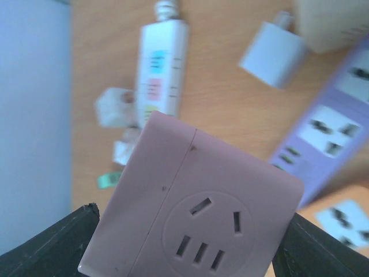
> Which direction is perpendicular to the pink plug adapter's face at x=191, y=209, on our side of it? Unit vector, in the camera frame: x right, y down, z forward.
(0.05, -0.02, -1.00)
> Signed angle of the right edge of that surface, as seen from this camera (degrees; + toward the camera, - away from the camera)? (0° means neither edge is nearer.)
-5
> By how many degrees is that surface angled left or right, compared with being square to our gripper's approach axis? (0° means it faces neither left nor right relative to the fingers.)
right by 4°
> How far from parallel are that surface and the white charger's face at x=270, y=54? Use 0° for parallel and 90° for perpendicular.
47°
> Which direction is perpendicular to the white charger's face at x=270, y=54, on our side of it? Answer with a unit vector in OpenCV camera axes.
(-0.69, 0.03, -0.72)
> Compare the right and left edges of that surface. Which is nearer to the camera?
right
